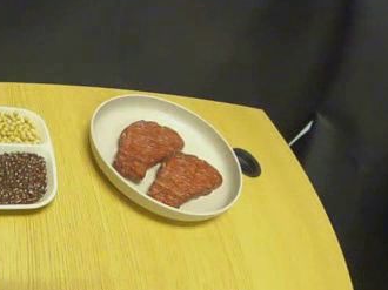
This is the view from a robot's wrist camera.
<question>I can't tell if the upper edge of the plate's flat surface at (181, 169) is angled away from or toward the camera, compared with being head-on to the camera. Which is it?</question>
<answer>Away</answer>
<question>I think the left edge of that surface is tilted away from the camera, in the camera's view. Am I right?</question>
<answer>No</answer>
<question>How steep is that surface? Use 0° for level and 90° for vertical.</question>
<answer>4°</answer>
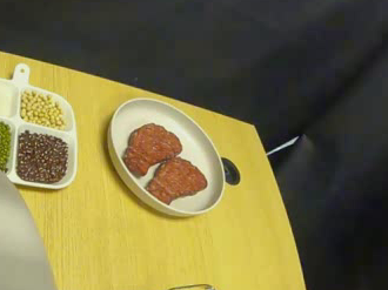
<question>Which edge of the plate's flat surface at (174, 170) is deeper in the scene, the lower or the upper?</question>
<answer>Upper</answer>
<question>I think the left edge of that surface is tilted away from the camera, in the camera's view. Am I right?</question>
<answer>No</answer>
